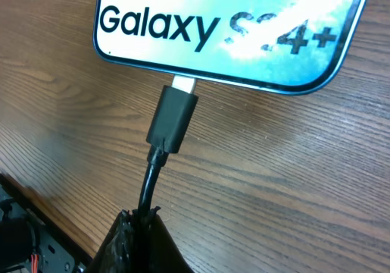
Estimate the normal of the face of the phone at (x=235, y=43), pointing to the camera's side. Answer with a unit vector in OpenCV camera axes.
x=-0.30, y=0.10, z=-0.95

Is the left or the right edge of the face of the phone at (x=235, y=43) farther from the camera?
left

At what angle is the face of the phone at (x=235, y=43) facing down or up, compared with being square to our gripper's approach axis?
18° up

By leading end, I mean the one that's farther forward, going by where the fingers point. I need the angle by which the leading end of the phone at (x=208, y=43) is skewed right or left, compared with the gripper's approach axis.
60° left

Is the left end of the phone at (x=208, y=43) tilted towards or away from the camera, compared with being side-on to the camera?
away

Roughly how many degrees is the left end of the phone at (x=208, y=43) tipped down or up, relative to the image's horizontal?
3° up

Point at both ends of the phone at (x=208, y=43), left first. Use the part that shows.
(x=93, y=37) and (x=347, y=52)

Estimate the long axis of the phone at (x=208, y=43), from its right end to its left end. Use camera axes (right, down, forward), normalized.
x=-0.94, y=-0.22, z=0.27

